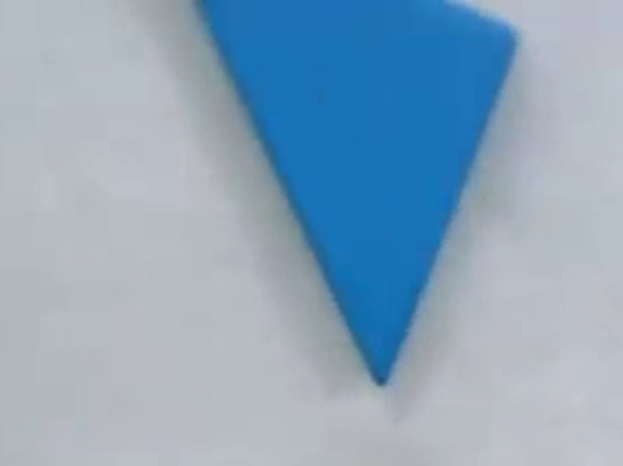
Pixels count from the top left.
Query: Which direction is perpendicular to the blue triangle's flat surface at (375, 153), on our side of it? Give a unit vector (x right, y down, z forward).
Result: [-0.18, 0.10, -0.98]
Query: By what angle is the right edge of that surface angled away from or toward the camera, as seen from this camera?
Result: 7 degrees toward.
